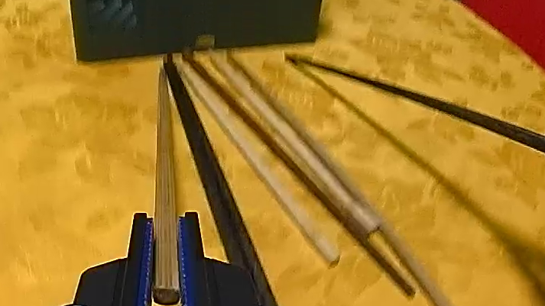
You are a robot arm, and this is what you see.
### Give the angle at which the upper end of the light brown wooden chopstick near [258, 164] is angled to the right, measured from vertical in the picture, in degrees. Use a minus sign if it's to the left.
-38

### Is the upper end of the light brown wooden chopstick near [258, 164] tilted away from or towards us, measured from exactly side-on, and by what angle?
41° away from us

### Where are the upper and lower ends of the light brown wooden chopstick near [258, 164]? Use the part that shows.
[179, 64] and [334, 264]

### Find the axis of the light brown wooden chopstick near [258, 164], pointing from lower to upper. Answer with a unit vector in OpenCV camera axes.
(-0.51, -0.61, 0.60)

